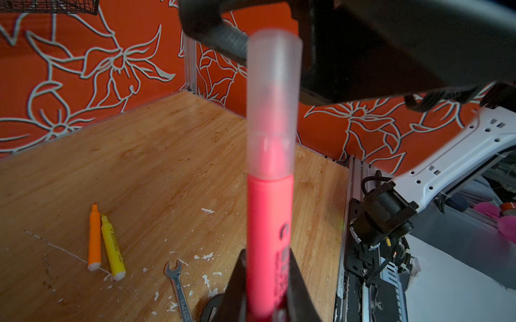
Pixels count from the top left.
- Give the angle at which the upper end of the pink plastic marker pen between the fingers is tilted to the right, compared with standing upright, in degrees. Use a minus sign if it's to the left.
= -22
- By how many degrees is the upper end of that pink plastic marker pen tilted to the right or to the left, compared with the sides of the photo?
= 0 degrees.
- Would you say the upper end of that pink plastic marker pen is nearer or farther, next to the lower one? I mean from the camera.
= Nearer.
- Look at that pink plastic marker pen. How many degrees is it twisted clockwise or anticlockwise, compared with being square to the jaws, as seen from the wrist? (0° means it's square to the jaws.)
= 1 degree anticlockwise.
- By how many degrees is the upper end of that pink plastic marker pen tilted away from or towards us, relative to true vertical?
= 26 degrees away from us.
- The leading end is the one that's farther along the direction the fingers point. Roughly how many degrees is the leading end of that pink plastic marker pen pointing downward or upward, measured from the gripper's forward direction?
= 74 degrees upward.
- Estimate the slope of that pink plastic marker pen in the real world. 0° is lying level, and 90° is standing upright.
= 58 degrees.
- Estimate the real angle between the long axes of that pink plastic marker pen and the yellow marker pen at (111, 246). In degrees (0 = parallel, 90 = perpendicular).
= 60 degrees.
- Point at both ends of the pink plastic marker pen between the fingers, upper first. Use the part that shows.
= (269, 29) and (270, 319)
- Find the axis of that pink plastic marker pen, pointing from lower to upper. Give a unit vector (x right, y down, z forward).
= x=-0.02, y=-0.98, z=-0.22
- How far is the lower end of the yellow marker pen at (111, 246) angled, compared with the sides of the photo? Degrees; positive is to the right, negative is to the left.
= 15
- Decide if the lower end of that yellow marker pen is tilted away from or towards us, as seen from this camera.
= Towards us.
